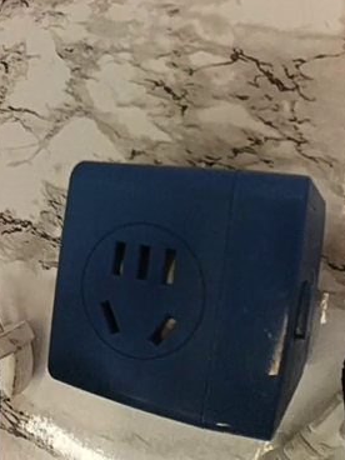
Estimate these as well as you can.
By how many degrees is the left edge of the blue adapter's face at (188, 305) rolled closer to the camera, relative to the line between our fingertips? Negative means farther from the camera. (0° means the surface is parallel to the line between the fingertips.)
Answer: -24
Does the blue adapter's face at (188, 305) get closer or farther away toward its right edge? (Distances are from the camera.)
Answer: Closer.
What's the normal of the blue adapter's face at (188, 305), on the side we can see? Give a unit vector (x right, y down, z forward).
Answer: x=-0.38, y=-0.05, z=-0.92
